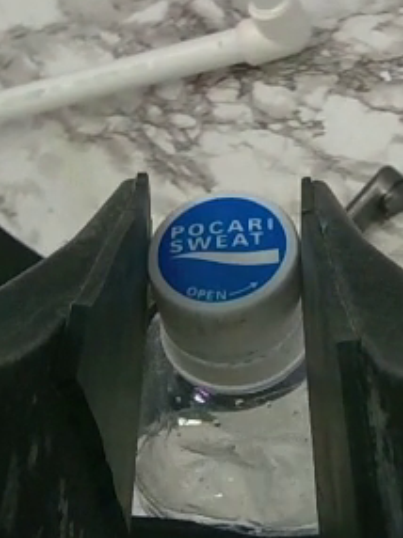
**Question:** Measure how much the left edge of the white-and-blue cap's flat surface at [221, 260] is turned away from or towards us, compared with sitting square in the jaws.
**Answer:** 5 degrees away from us

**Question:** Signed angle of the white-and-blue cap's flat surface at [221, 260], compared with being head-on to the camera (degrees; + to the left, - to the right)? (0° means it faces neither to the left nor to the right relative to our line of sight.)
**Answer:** 10

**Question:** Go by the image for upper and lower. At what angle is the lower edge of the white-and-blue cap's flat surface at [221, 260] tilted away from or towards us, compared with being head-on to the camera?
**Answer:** 30 degrees towards us

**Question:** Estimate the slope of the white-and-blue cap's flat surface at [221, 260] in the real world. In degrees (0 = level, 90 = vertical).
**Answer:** 29 degrees

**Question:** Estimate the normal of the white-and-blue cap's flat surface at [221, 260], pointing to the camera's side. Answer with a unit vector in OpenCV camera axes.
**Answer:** (-0.17, -0.49, -0.85)

